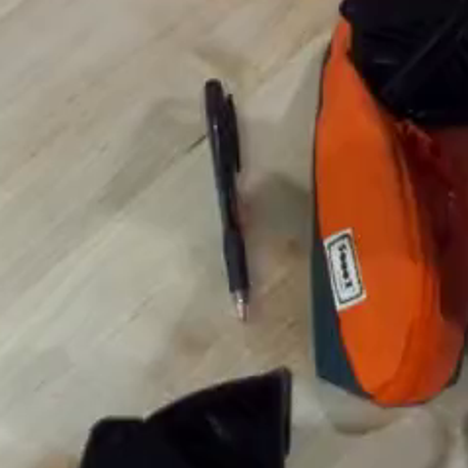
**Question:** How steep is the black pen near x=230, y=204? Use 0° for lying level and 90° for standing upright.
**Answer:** 1°

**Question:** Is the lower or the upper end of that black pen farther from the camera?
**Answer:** upper

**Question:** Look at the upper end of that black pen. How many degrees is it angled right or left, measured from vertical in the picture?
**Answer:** 6° left

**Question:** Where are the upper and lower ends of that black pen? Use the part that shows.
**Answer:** x=217, y=80 and x=241, y=320

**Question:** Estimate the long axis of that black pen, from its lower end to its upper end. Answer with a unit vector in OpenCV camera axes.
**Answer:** [-0.09, -0.92, 0.38]

